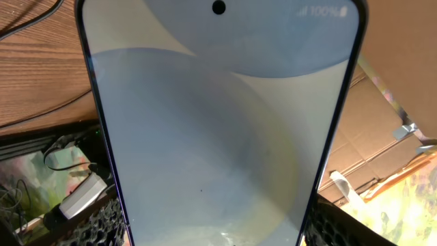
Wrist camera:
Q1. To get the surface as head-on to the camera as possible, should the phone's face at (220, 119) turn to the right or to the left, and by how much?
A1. Turn it to the right by 2°

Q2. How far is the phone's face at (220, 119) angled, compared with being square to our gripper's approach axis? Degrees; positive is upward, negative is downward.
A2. 1

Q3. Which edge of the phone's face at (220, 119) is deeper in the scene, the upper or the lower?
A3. The lower edge

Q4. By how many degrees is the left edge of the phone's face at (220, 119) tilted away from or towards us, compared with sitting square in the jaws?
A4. Away from us by 2°

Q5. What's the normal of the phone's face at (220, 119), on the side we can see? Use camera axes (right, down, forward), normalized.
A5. [-0.04, 0.43, -0.90]

